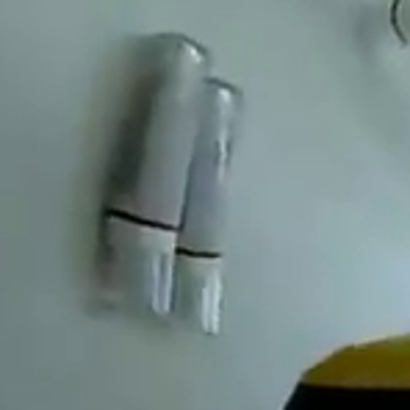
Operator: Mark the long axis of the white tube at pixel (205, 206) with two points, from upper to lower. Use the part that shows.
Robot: (228, 83) and (193, 331)
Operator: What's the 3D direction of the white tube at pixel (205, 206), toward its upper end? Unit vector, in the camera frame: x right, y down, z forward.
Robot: x=0.18, y=-0.98, z=-0.04
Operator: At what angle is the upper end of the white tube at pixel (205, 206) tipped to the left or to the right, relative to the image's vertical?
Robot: Right by 8 degrees.
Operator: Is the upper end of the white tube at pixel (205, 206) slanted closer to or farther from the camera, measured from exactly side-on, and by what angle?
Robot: Closer by 3 degrees.
